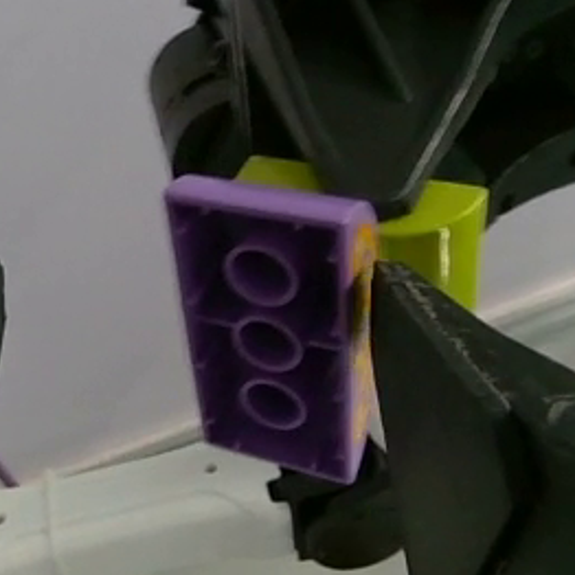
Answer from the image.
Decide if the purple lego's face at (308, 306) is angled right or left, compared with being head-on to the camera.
Left.

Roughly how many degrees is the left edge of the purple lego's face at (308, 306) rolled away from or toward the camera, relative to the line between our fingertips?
22 degrees away from the camera.

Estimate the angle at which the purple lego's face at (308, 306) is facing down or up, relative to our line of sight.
42 degrees down.

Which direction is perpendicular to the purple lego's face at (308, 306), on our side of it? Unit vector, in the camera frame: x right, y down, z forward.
x=-0.32, y=0.62, z=-0.72

